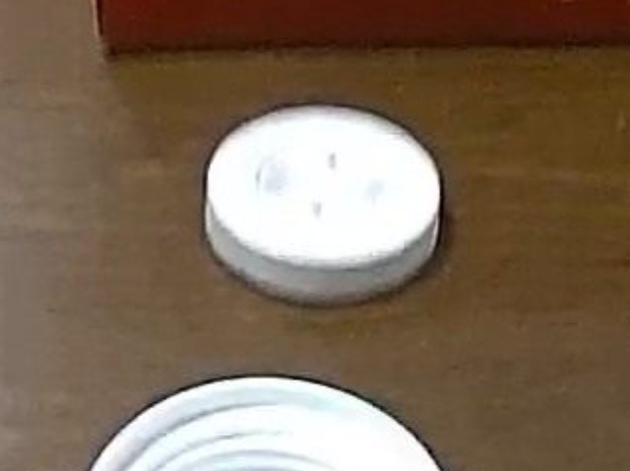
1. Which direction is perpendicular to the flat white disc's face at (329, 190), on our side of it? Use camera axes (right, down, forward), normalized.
[0.06, -0.73, -0.68]
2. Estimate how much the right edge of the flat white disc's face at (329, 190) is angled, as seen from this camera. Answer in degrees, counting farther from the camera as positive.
6
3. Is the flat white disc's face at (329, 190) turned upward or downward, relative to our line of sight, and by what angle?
Upward by 49 degrees
